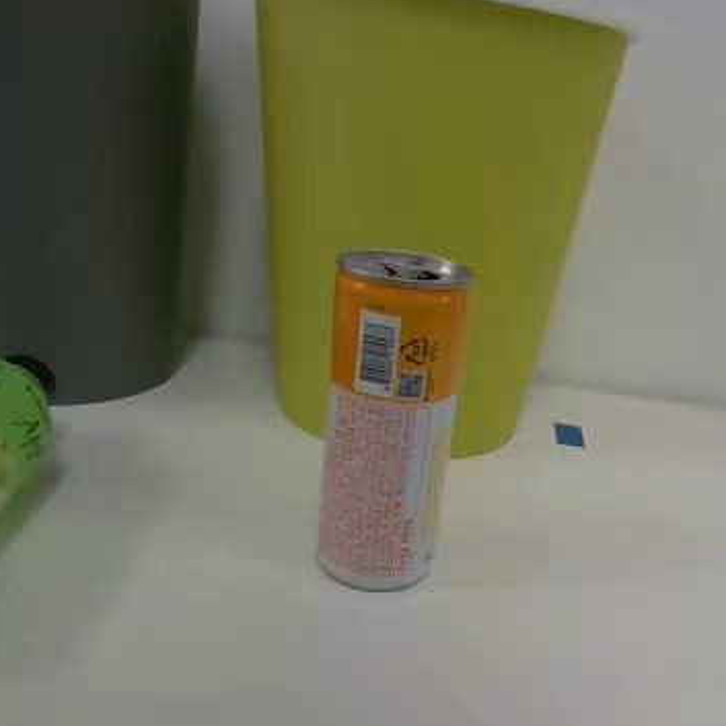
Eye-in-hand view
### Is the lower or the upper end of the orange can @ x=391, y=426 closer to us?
The upper end

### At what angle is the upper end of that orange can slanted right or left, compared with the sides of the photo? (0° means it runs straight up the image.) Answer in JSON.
{"direction": "right", "degrees": 5}

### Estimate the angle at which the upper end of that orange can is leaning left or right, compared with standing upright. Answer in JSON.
{"direction": "left", "degrees": 2}

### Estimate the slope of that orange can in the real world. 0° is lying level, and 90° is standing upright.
88 degrees

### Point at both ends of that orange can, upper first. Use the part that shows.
x=405, y=252 and x=378, y=590

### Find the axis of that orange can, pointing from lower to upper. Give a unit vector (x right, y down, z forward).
[0.07, -0.95, -0.32]

